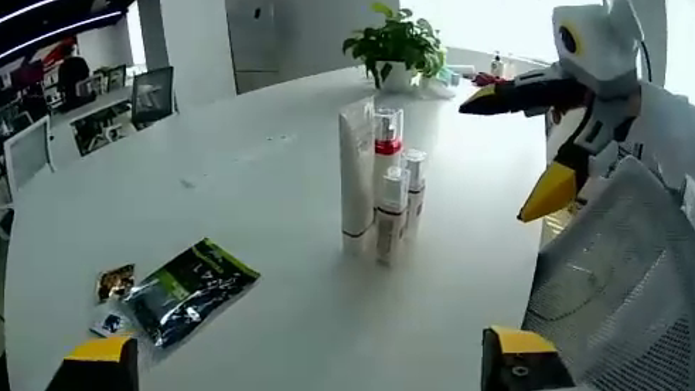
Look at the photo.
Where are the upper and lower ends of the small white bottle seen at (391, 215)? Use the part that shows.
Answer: (395, 167) and (385, 264)
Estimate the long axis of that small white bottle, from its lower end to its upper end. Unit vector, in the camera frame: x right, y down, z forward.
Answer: [0.00, -0.88, -0.48]
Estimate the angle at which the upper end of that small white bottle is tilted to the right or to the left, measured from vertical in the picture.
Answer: To the right by 6°.
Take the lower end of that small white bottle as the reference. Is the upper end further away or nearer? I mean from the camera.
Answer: Nearer.
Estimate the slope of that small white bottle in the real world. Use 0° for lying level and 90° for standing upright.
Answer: 86°.
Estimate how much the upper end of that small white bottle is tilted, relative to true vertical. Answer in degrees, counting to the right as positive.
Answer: 0
